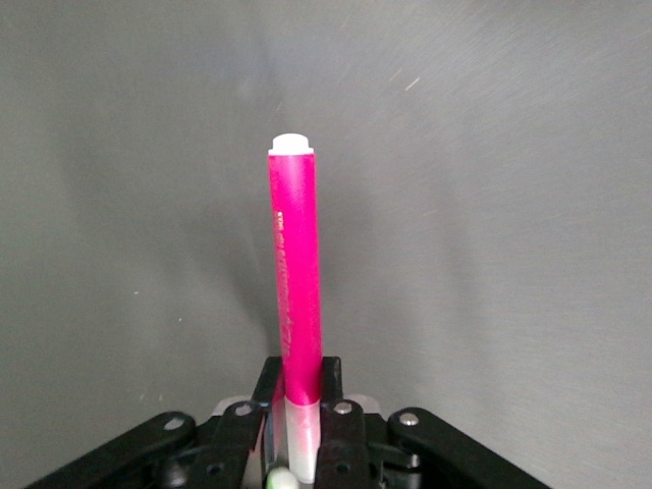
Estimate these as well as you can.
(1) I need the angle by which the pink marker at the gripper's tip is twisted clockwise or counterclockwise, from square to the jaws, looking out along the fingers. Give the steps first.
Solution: Ends: lower 307,482; upper 290,133
Axis, upper to lower (right, down, forward): [0.02, 0.97, 0.26]
Fingers: [0.01, -0.08, 1.00]
Result: 0°
